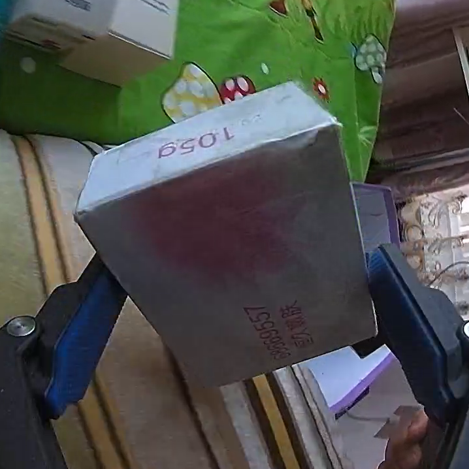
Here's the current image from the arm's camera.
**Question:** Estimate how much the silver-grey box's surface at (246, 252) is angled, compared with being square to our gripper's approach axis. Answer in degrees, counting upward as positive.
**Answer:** -6

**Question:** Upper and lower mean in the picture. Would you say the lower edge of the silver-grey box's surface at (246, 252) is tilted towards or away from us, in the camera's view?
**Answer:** away

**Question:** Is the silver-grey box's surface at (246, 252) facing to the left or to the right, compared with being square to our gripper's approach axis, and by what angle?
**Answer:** right by 9°

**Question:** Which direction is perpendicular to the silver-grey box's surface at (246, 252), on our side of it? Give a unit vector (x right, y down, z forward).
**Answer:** x=0.13, y=0.56, z=-0.82

